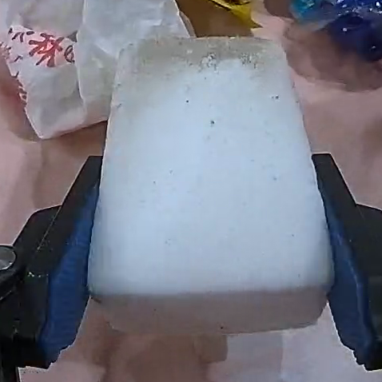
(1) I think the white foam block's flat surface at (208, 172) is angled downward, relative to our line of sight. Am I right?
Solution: no
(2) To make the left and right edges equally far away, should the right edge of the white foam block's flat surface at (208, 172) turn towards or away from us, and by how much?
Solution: turn it away from us by 1°
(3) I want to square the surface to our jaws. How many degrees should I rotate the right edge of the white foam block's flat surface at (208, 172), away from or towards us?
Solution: turn it away from us by 2°
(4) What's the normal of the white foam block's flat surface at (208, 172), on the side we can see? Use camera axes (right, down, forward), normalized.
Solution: x=-0.04, y=-0.56, z=-0.83
